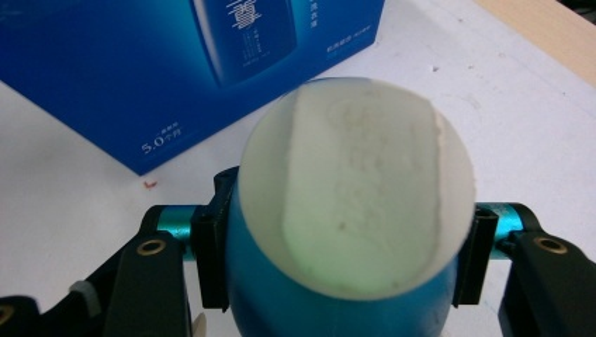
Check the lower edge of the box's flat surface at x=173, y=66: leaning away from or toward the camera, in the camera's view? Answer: away from the camera
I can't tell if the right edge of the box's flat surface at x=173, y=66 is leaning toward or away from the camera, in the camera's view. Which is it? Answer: away from the camera
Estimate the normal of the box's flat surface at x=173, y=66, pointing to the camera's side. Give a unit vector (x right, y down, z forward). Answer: [0.54, 0.76, -0.36]
